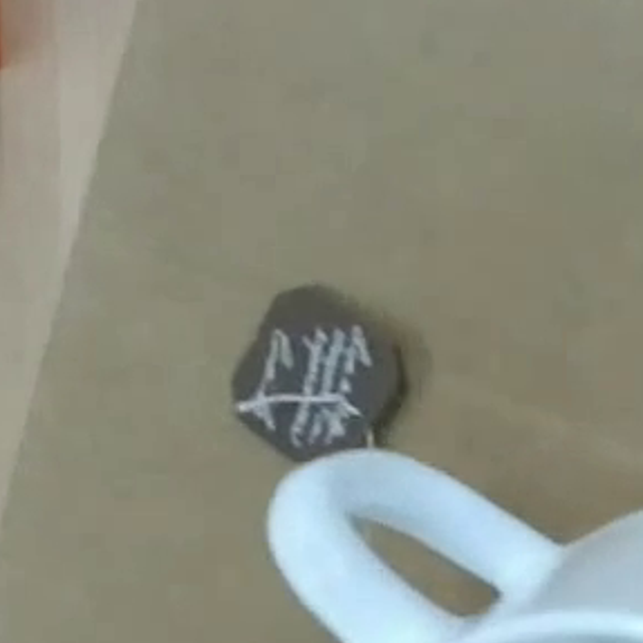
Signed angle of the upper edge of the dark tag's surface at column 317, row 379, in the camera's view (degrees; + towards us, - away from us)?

2

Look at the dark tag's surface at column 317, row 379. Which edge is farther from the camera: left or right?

left

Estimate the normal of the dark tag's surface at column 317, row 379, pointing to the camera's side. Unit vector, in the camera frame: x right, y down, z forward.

[-0.48, 0.00, -0.87]

